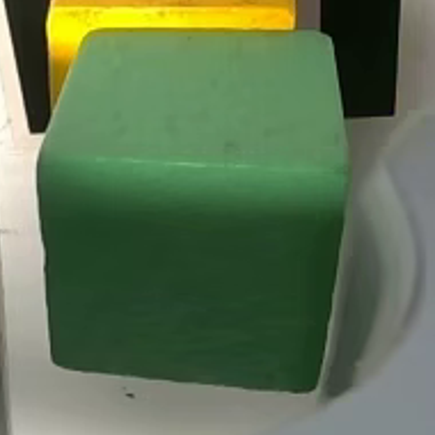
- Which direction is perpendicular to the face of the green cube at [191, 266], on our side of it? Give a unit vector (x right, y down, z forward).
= (-0.06, 0.53, -0.85)
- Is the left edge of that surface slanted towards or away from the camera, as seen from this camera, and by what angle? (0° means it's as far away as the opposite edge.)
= Away by 6 deg
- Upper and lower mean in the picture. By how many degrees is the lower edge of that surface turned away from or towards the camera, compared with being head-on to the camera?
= Away by 35 deg
